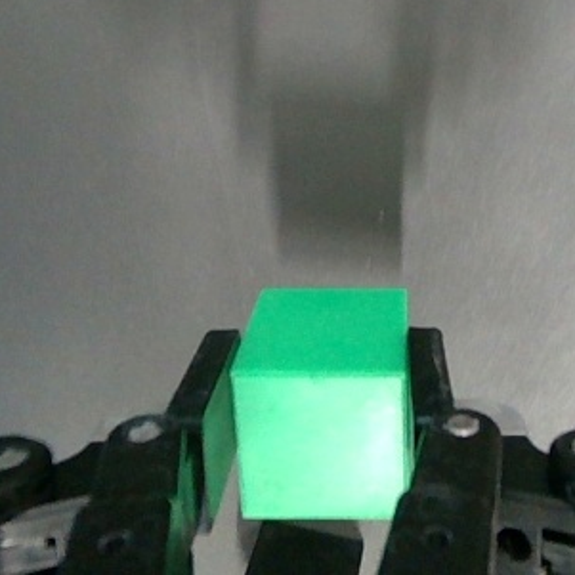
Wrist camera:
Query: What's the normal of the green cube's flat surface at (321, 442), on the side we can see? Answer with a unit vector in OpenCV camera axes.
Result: (-0.14, 0.43, -0.89)
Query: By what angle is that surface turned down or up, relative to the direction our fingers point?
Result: Down by 8°.
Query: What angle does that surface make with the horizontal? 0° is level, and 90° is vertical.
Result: 8°.
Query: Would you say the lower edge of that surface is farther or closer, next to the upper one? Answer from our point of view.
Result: Farther.
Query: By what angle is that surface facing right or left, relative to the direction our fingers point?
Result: Left by 2°.
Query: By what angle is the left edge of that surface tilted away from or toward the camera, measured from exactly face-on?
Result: Away by 7°.
